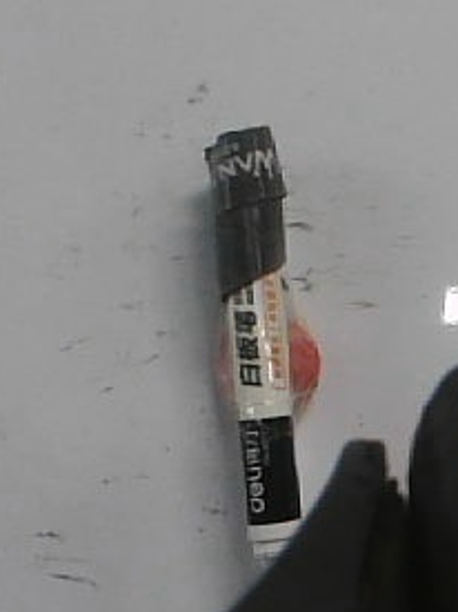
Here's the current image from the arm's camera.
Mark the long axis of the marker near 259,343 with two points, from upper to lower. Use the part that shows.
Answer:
241,128 and 277,564
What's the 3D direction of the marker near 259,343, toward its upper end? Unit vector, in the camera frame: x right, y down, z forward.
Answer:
(-0.08, -1.00, 0.05)
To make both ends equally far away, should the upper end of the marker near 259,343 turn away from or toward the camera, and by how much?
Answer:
Turn it 1° toward the camera.
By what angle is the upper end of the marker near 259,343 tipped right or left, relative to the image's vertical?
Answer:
5° left.
